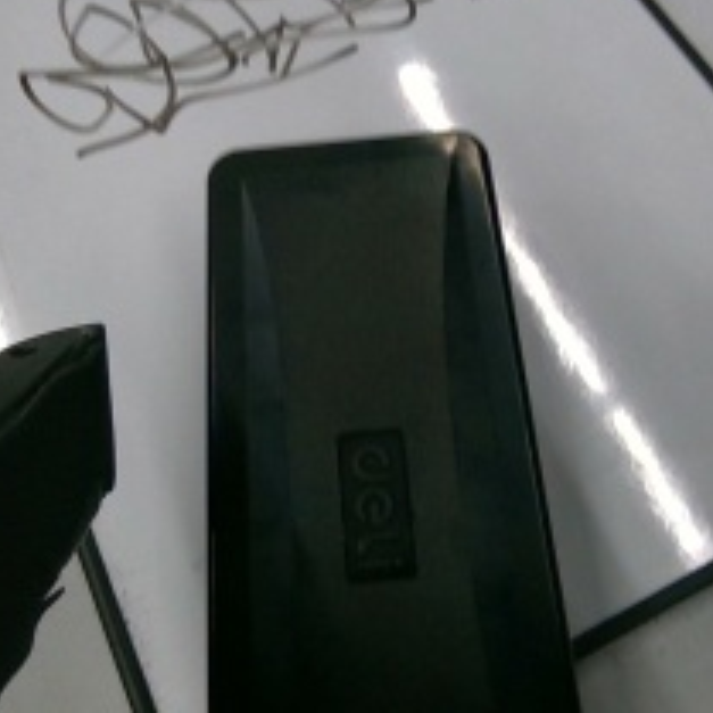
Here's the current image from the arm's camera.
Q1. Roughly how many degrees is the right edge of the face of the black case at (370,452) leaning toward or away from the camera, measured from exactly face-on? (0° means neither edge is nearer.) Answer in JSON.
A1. {"direction": "toward", "degrees": 1}

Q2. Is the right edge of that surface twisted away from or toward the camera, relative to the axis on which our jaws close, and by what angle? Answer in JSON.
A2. {"direction": "toward", "degrees": 3}

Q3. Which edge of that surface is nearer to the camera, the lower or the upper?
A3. the lower edge

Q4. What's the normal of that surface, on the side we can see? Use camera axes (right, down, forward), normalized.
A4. (-0.04, -0.31, -0.95)

